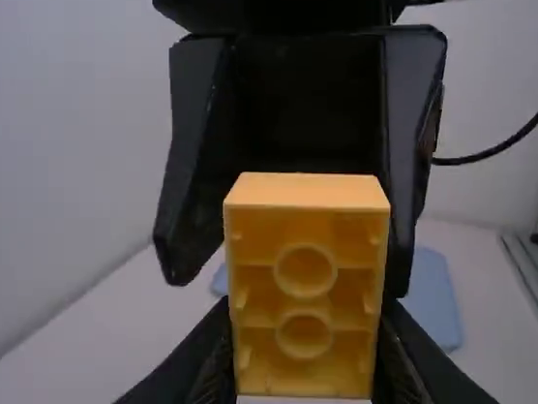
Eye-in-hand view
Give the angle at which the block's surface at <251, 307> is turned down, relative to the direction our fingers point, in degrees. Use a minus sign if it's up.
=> -12
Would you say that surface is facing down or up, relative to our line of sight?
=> Down.
